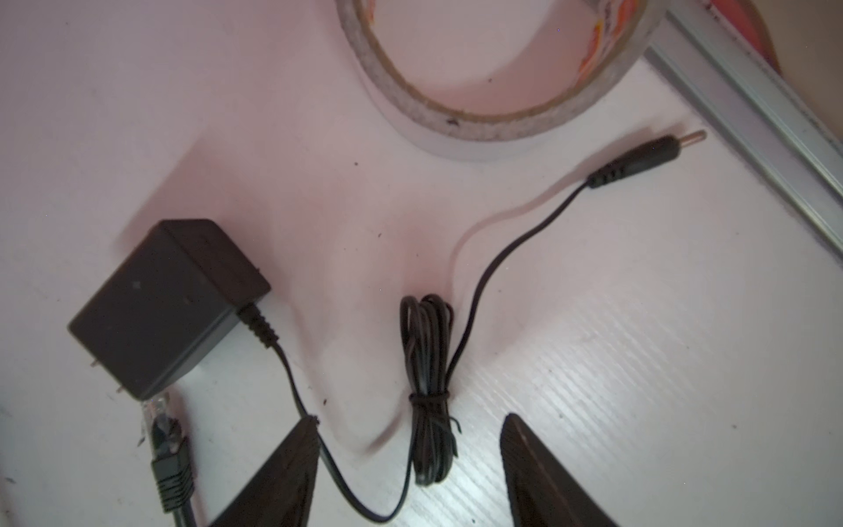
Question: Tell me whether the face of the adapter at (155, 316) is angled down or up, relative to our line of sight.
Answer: down

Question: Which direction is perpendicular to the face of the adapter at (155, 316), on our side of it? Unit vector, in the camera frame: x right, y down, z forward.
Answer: (-0.01, 0.14, -0.99)

